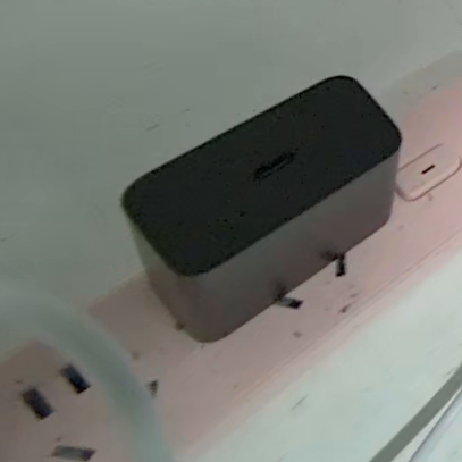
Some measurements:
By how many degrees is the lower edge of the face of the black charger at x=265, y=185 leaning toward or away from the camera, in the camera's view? 22° toward
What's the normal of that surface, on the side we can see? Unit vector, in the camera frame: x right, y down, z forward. (-0.09, -0.34, -0.94)
